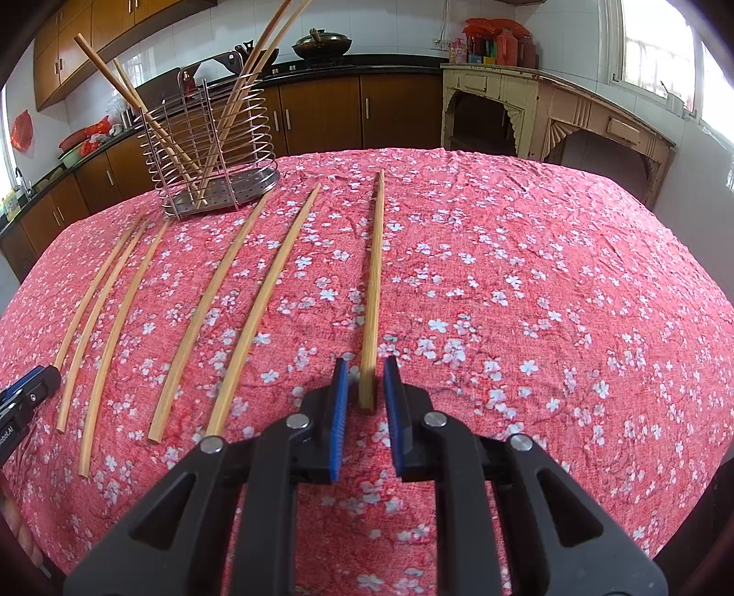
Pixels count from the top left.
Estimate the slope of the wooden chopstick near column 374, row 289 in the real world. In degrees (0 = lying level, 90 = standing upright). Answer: 0 degrees
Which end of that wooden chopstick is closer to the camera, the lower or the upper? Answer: lower
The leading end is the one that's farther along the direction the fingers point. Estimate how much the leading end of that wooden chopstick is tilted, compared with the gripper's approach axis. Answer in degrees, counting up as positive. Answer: 32
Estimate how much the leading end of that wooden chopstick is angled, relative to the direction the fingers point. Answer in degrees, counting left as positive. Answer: -5
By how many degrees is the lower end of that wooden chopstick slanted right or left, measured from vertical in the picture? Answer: left by 4 degrees
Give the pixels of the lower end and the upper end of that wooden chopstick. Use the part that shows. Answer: column 365, row 409 and column 382, row 169
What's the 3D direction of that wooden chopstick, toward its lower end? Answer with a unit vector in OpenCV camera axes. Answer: [-0.07, 0.73, -0.68]
